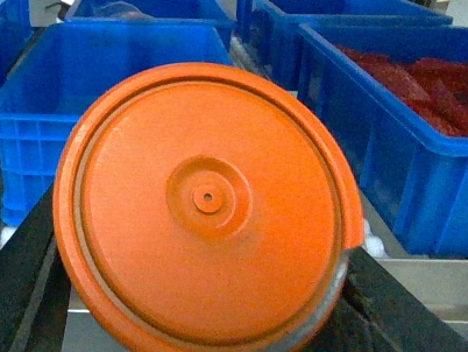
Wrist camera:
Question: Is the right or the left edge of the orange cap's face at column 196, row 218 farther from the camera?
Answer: Right

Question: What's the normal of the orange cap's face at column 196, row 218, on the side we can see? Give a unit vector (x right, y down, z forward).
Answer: x=0.23, y=-0.03, z=-0.97

